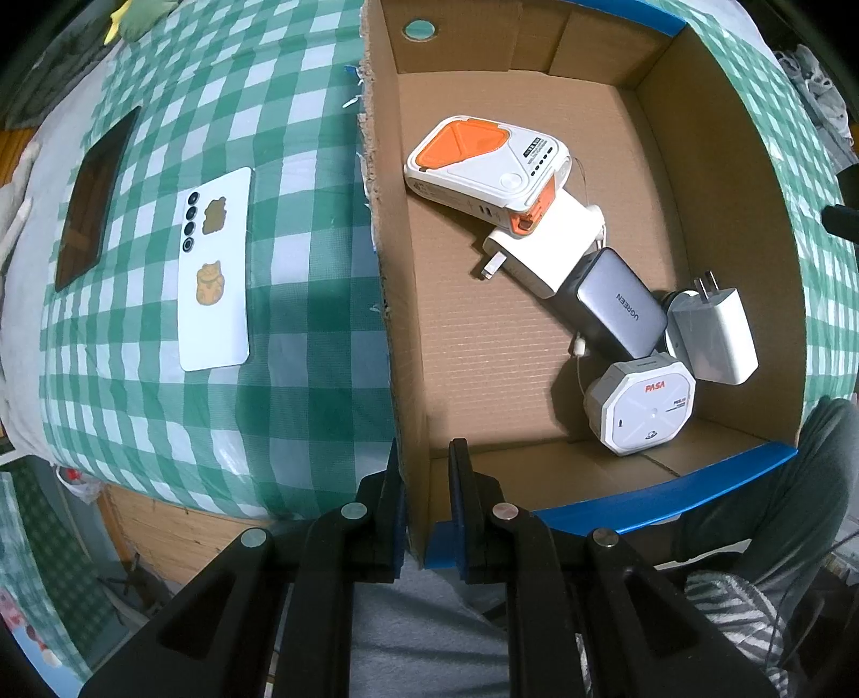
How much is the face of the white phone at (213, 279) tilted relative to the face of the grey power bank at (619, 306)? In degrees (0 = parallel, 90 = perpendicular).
3 degrees
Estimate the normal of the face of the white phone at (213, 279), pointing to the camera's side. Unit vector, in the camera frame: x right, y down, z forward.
x=-0.04, y=0.01, z=-1.00
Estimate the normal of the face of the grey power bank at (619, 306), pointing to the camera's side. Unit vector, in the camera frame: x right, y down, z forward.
x=0.01, y=0.03, z=-1.00
